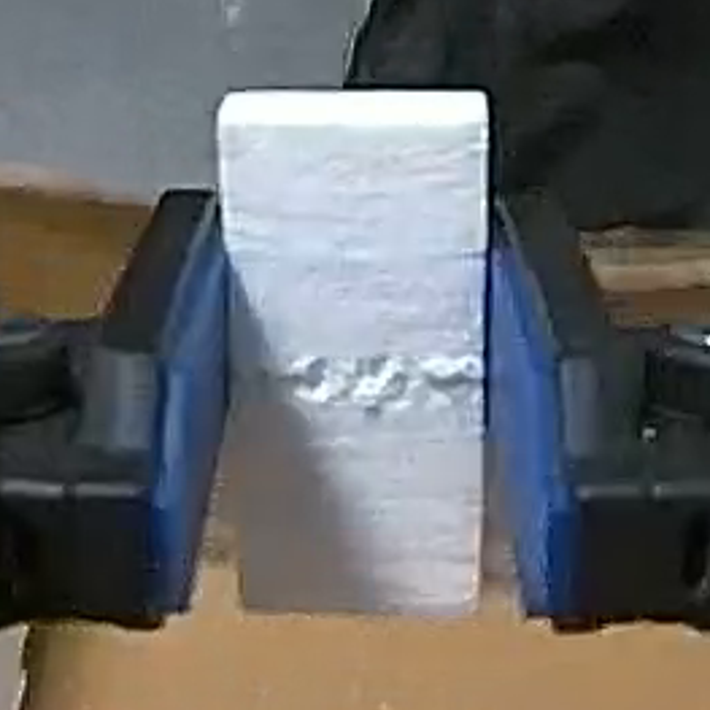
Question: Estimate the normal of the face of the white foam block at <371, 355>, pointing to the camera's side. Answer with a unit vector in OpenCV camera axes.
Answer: x=-0.08, y=0.08, z=-0.99

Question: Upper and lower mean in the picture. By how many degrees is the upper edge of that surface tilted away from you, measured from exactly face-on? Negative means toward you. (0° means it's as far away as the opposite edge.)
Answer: -4

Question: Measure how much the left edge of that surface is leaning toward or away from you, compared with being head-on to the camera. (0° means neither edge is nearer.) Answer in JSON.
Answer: {"direction": "away", "degrees": 4}

